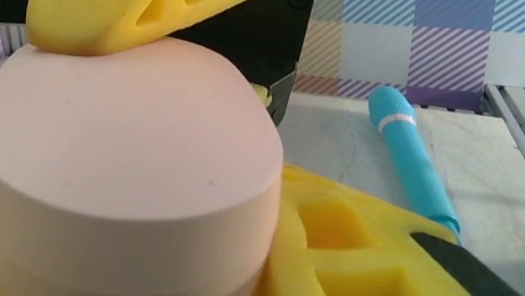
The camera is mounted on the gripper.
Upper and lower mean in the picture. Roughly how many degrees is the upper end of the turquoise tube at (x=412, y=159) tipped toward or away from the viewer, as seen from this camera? 50 degrees away.
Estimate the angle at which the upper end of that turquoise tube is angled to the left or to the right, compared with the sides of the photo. 24 degrees left.
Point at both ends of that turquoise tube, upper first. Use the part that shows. (x=379, y=86) and (x=450, y=242)
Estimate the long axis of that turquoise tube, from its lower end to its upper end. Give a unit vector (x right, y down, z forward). x=0.00, y=-0.62, z=0.78
